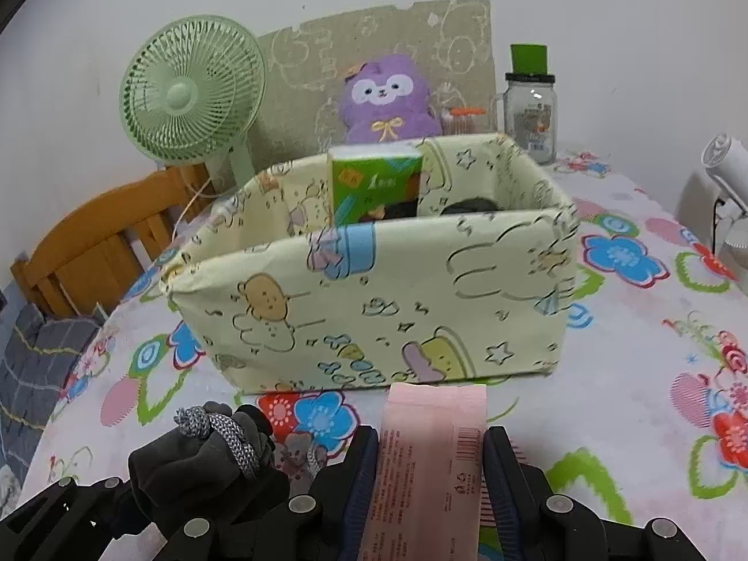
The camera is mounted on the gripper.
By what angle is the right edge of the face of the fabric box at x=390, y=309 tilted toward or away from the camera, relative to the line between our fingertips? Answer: away from the camera by 4°
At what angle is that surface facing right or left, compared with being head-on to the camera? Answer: left by 1°
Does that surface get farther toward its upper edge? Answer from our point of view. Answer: no
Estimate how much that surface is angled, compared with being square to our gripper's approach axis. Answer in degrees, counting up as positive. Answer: -32
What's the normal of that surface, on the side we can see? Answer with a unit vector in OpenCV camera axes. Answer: x=-0.05, y=0.58, z=-0.81
